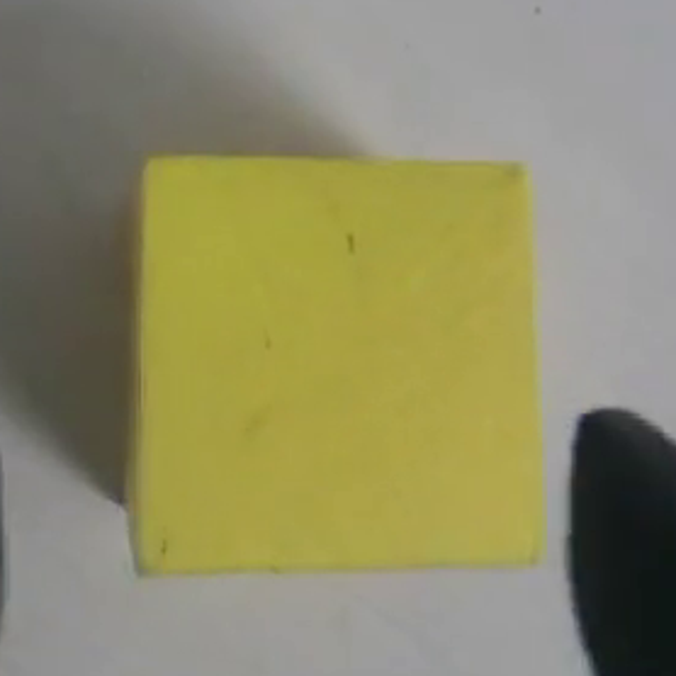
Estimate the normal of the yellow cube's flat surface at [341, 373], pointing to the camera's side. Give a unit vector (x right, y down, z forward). (0.20, -0.02, -0.98)
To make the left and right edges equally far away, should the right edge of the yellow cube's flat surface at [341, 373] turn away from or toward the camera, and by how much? Turn it 12° toward the camera.
